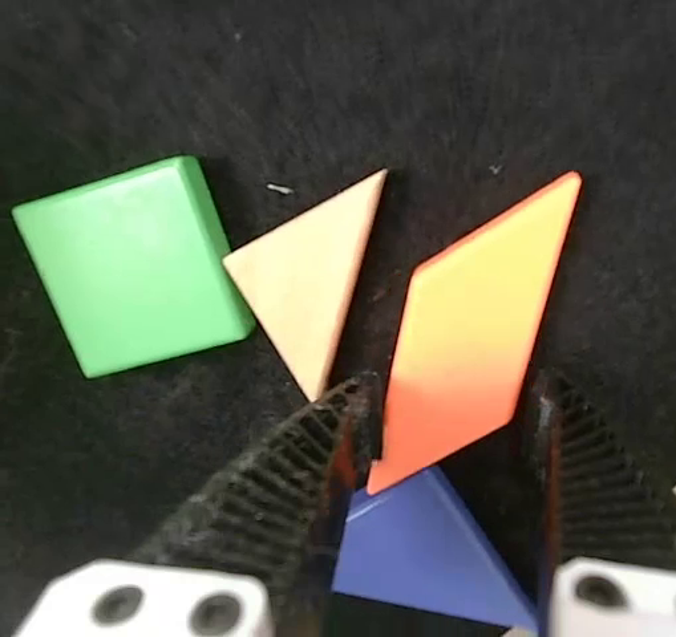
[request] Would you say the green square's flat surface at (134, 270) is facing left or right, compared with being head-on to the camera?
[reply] left
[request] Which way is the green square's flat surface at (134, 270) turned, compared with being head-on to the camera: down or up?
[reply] down
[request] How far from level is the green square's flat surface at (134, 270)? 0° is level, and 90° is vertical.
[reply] 2 degrees
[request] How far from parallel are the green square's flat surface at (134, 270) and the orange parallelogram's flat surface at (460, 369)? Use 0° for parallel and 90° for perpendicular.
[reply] 5 degrees
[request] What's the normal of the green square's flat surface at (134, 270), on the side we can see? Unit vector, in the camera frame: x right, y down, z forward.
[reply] [-0.18, 0.31, -0.93]
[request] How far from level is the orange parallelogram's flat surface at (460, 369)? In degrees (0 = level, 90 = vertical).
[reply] 4 degrees
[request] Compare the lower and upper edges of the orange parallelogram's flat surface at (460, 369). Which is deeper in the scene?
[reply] lower
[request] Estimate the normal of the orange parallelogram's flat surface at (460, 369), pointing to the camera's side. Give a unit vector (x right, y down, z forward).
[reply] [-0.11, 0.26, -0.96]
